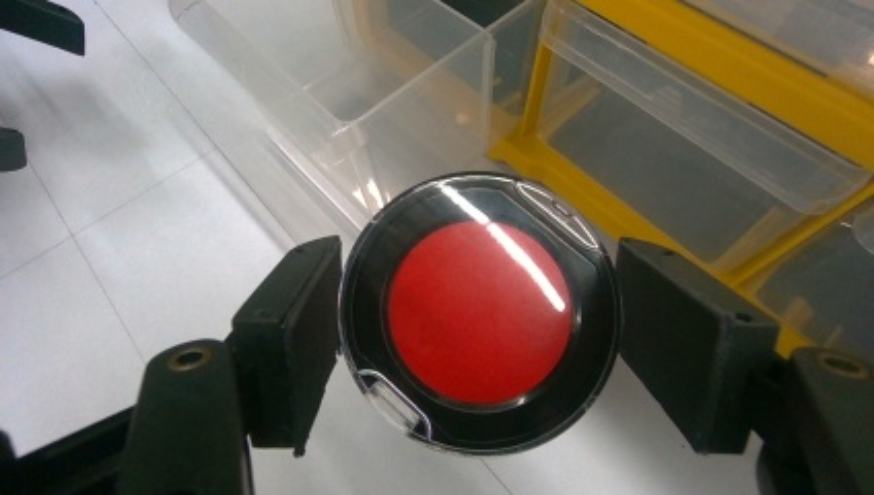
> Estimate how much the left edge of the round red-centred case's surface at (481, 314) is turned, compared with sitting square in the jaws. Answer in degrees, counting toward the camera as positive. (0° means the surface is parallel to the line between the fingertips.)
-3
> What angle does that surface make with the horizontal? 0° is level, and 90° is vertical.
15°.
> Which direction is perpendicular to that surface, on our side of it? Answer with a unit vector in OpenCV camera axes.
x=-0.04, y=-0.20, z=-0.98
